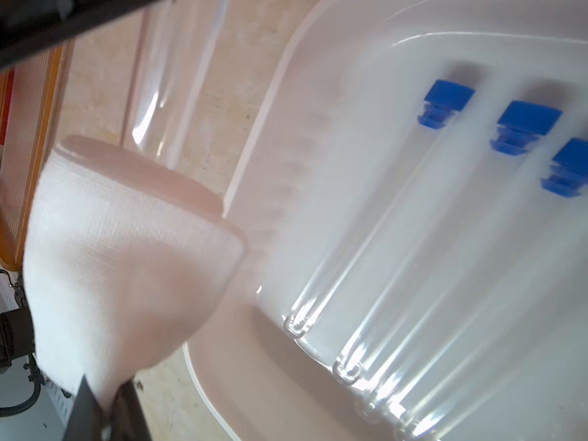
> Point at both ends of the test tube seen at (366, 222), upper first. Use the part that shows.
(459, 84) and (289, 335)
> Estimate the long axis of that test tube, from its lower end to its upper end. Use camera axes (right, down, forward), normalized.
x=0.46, y=-0.84, z=-0.29
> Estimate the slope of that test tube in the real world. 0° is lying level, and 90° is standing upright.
1°
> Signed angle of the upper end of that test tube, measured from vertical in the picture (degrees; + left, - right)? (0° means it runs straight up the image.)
-34
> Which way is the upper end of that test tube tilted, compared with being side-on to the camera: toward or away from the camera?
toward
